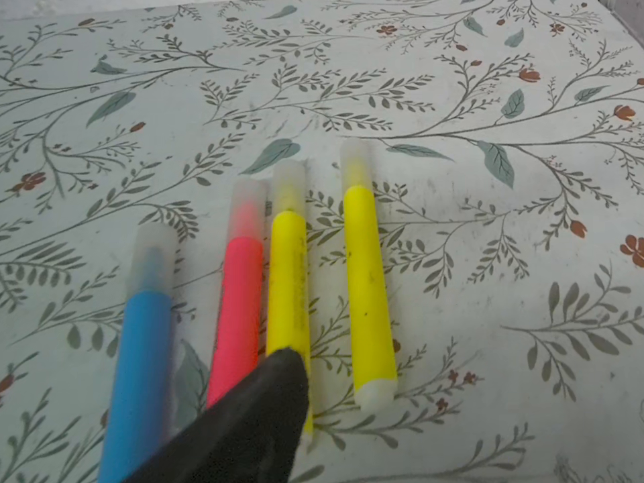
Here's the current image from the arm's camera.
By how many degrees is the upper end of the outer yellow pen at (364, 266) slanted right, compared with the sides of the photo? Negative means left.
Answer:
-6
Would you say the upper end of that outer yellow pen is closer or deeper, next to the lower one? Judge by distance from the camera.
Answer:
deeper
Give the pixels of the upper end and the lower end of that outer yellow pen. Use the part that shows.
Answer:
(351, 139) and (379, 409)
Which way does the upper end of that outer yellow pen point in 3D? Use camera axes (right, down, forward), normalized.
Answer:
[-0.06, -0.76, 0.65]
